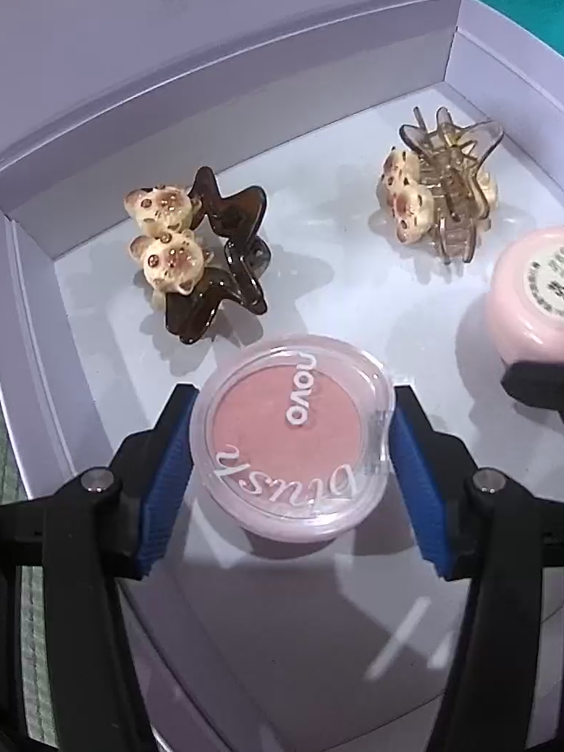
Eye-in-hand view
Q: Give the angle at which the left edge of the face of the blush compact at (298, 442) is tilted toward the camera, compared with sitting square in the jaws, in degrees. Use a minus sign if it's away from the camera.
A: 3
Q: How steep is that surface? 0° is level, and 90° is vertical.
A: 13 degrees
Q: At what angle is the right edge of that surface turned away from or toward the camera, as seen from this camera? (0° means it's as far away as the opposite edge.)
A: Away by 5 degrees
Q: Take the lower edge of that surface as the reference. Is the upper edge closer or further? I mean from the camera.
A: Further
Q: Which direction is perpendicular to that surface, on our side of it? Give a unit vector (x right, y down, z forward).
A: (0.05, -0.45, -0.89)
